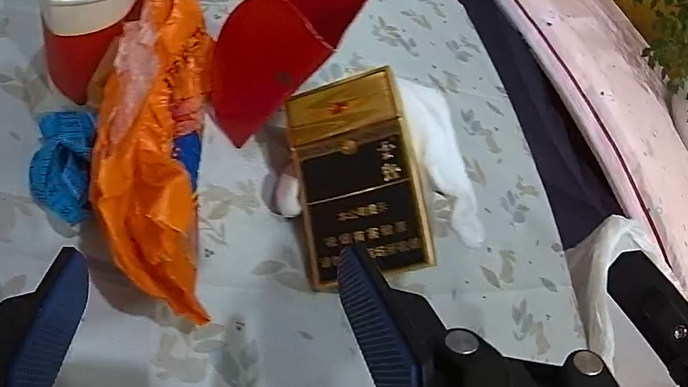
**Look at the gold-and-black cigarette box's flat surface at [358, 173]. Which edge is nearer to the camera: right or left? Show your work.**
Normal (right, down, forward): (-0.28, -0.05, -0.96)
Result: The right edge.

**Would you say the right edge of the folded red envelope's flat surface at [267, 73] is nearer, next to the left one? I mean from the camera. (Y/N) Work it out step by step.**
Normal (right, down, forward): (-0.50, 0.58, -0.65)
Result: Y

